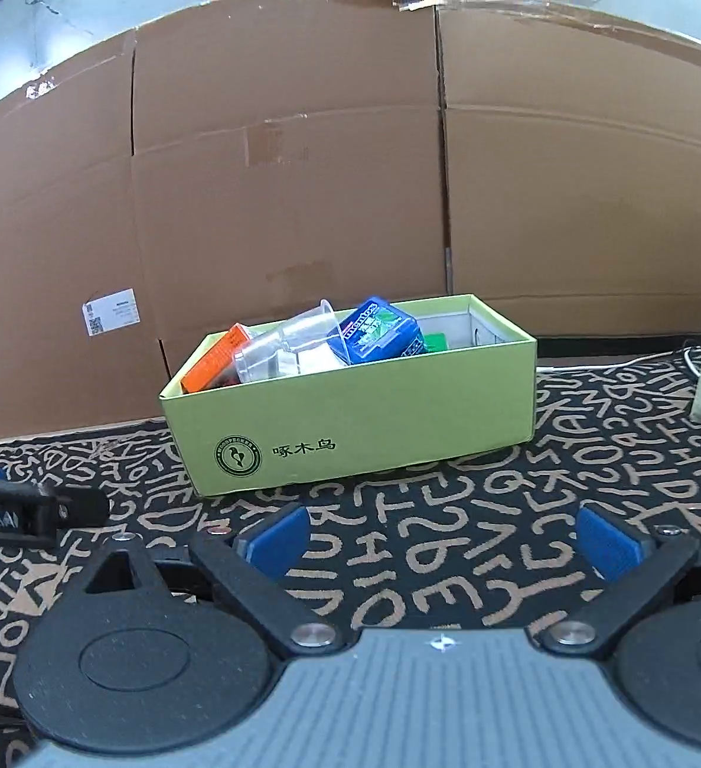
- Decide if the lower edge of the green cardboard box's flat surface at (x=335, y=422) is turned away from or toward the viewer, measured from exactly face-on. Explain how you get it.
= Normal (right, down, forward): [-0.05, 0.39, -0.92]
Result: away
